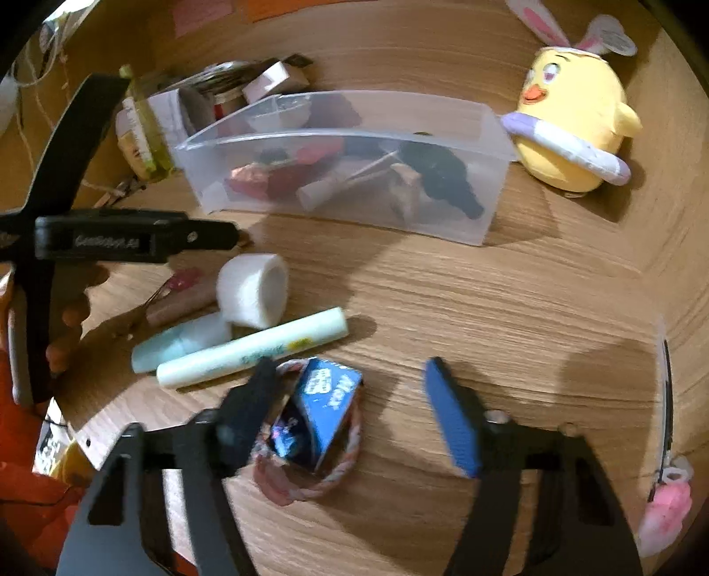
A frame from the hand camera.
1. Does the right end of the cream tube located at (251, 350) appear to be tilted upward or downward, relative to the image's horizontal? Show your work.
Ends: right (345, 318); left (157, 380)
Result: Up
